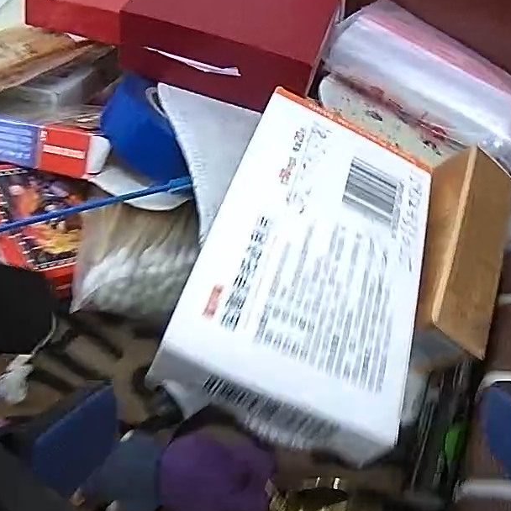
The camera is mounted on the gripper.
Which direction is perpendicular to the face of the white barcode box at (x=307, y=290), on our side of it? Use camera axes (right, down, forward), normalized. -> [0.35, -0.53, -0.77]
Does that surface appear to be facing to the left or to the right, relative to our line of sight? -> to the right
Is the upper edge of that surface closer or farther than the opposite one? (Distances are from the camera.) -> farther
